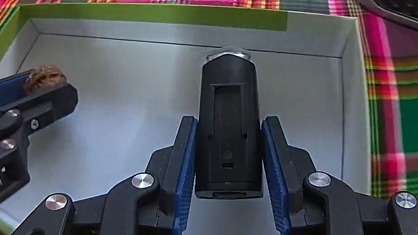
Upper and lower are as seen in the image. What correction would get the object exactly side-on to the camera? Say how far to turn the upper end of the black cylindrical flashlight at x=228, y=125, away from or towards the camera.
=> Turn it 19 degrees towards the camera.
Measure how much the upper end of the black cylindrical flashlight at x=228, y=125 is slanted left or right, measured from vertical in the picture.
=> 1 degree right.
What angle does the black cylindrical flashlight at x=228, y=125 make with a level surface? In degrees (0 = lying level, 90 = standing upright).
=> 5 degrees.
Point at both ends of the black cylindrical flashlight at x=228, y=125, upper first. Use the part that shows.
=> x=228, y=50 and x=227, y=199
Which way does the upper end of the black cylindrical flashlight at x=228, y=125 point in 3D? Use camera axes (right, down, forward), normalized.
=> x=0.04, y=-0.94, z=0.33
